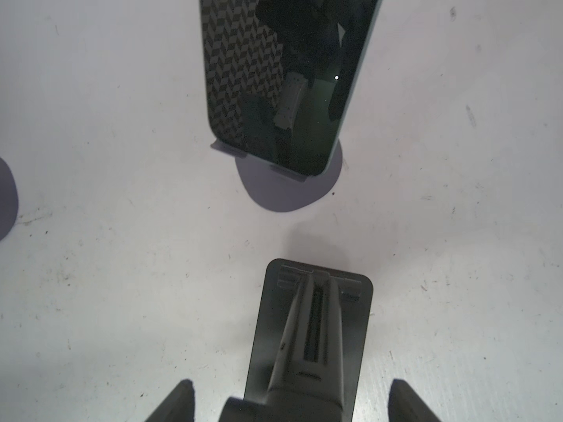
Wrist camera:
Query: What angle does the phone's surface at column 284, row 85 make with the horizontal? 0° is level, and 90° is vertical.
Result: 52 degrees
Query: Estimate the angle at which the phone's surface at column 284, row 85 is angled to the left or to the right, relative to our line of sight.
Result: left by 17 degrees
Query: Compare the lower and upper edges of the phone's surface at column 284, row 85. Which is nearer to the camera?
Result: upper
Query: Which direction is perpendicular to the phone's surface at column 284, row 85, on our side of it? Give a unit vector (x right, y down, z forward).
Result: x=-0.29, y=0.63, z=-0.72
